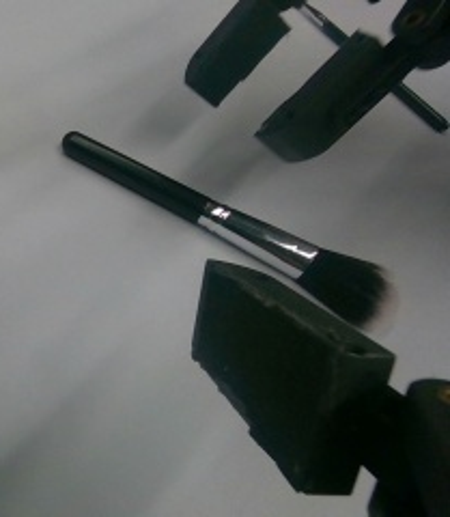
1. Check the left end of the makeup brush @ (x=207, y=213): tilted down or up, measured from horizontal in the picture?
Up
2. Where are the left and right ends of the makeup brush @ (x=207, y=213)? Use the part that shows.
(x=63, y=139) and (x=386, y=305)
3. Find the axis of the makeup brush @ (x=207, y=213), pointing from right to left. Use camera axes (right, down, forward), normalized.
x=-0.86, y=-0.51, z=-0.04
